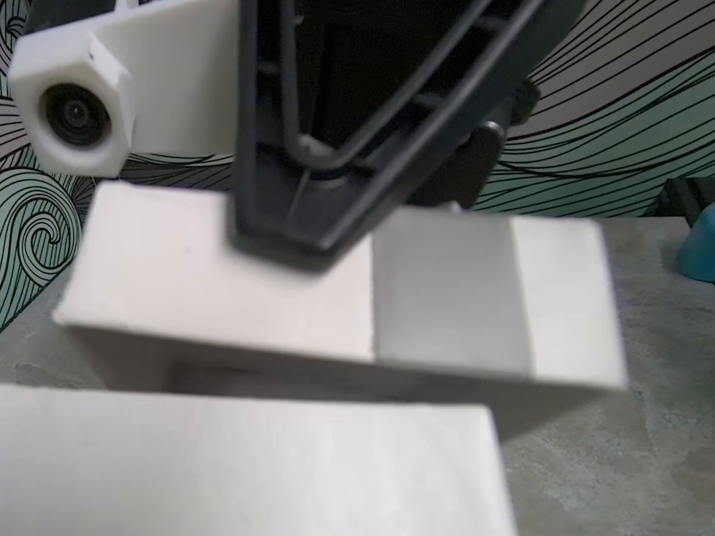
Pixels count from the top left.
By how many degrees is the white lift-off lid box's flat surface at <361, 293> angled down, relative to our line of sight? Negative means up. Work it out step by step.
Normal (right, down, forward): x=0.26, y=-0.54, z=-0.80
Result: -31

